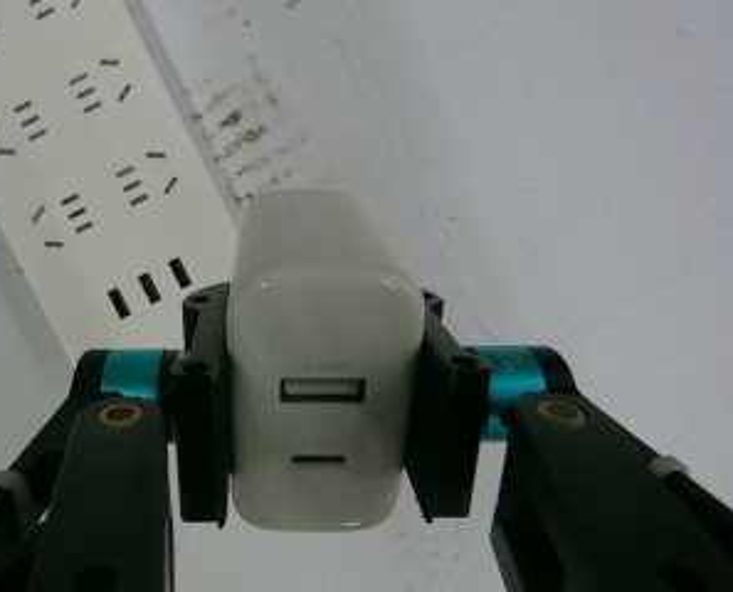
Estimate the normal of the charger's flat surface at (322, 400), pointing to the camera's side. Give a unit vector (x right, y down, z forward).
[0.21, 0.34, -0.92]
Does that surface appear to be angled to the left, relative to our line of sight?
no
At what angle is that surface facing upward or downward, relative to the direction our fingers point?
down by 2°
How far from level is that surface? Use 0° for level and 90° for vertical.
18°
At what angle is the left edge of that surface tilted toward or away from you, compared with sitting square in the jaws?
0°
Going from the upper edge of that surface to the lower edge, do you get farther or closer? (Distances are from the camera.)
farther
